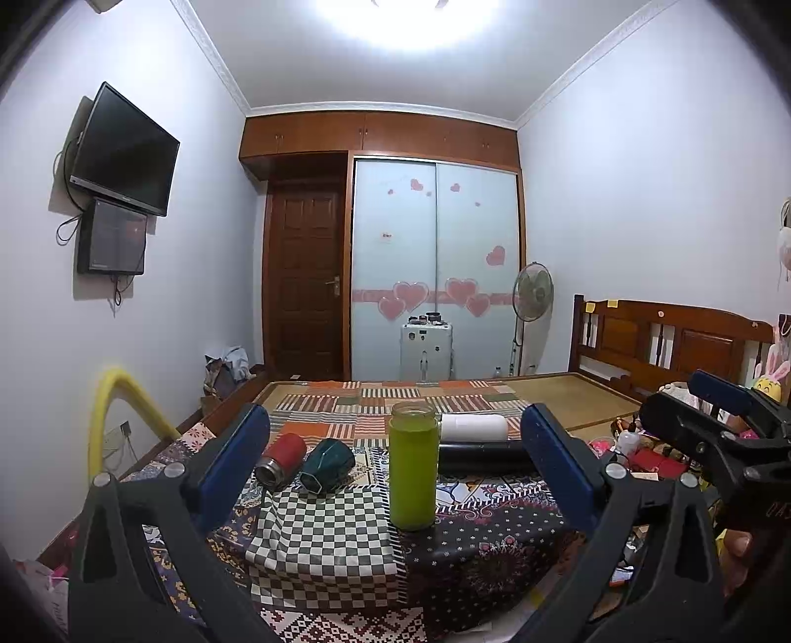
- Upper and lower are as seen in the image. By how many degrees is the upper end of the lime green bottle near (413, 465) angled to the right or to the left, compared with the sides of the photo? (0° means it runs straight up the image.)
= 2° right
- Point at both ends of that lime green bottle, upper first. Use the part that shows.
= (414, 400) and (410, 530)
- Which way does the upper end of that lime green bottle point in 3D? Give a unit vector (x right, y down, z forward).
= x=0.00, y=-1.00, z=-0.02
